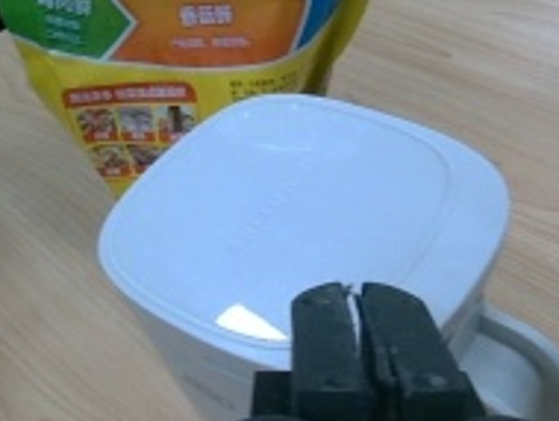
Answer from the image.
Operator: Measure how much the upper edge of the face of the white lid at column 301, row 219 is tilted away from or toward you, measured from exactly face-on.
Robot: 44 degrees away
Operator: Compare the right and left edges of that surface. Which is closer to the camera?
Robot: right
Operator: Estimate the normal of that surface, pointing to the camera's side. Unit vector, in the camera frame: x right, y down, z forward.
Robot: [-0.15, -0.69, -0.70]
